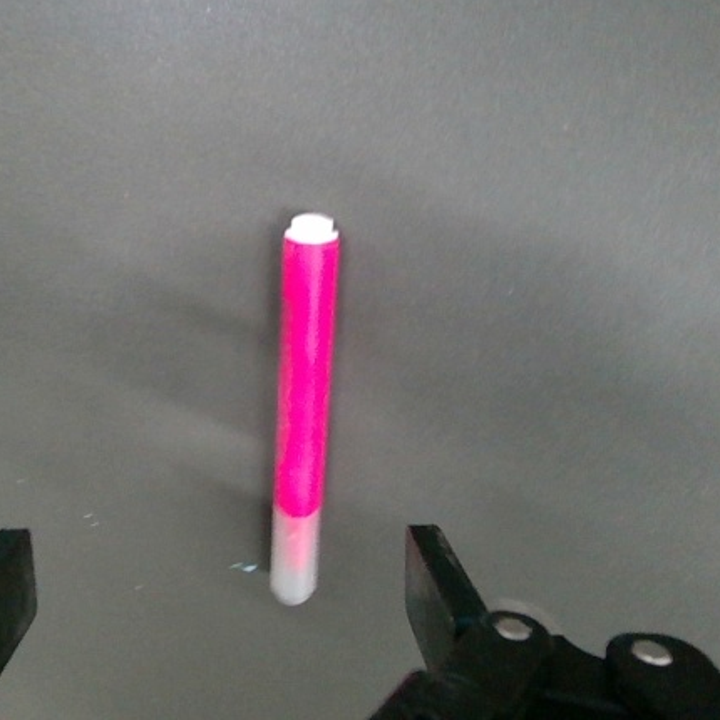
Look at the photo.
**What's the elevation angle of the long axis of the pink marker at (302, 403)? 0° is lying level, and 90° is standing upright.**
1 degree

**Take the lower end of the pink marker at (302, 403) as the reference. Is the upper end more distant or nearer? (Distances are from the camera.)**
Nearer

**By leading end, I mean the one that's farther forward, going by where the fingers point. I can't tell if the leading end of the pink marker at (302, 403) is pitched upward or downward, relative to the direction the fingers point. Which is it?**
Down

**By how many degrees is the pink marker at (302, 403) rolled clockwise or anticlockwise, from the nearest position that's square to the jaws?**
2 degrees clockwise

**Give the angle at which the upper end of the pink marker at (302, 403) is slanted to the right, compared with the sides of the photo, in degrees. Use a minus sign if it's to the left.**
2

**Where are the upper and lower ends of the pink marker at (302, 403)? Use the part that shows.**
(310, 214) and (294, 605)

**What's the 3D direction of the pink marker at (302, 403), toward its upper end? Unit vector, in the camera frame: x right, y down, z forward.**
x=0.07, y=-0.92, z=-0.39

